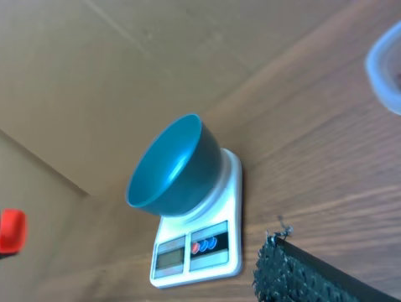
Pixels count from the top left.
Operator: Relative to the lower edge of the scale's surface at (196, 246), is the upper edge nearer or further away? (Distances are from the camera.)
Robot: Further away.
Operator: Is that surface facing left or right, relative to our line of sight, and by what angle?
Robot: 47° left.
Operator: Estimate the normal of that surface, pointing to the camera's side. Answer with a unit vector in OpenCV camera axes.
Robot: (-0.70, -0.51, -0.51)
